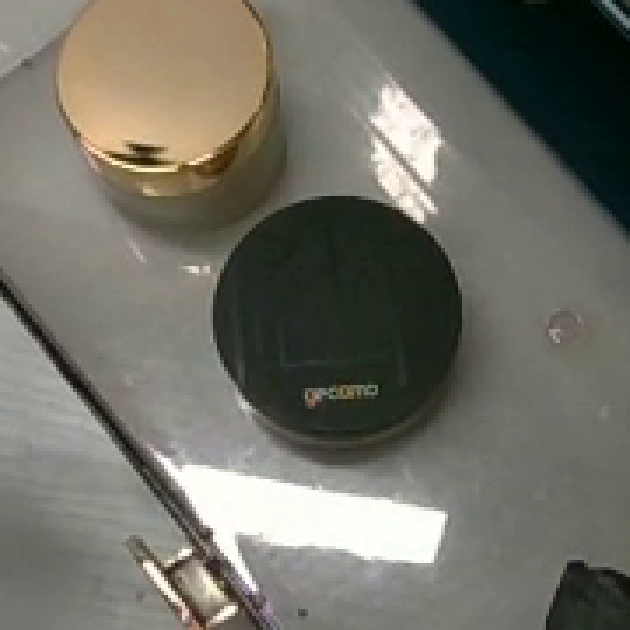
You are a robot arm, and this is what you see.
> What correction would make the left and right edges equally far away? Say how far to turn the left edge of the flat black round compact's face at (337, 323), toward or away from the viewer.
Turn it 1° away from the viewer
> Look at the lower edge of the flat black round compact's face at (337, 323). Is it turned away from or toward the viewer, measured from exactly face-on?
Toward
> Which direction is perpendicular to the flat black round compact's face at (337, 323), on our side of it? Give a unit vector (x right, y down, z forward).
[0.00, -0.28, -0.96]
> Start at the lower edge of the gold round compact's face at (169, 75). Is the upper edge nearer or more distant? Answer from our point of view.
More distant
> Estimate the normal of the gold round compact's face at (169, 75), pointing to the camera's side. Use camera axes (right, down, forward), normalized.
[0.00, -0.26, -0.97]
